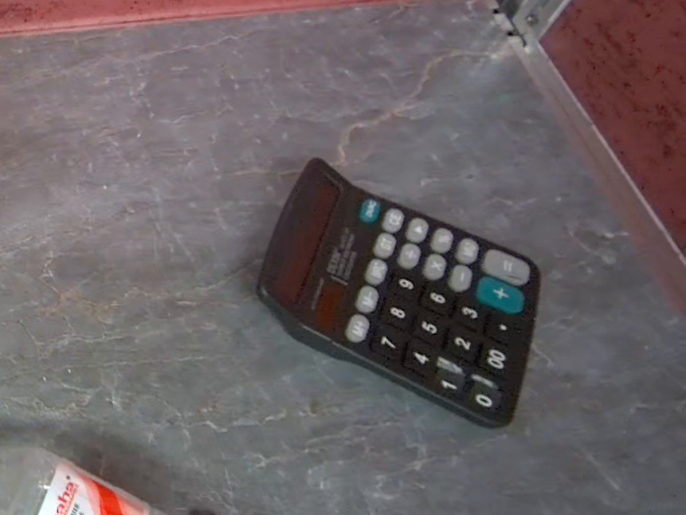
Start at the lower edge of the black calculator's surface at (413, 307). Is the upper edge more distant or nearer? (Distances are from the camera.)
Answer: More distant
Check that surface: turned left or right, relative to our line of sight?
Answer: Right
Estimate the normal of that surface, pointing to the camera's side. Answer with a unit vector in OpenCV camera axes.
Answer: (0.45, -0.46, -0.77)
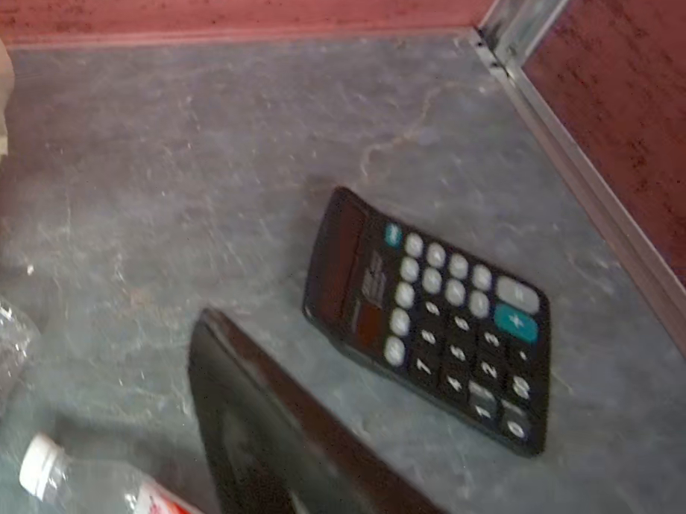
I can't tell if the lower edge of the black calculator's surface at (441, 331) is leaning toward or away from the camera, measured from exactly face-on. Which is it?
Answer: Toward
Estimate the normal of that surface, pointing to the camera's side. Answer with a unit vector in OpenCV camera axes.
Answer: (0.40, -0.39, -0.83)
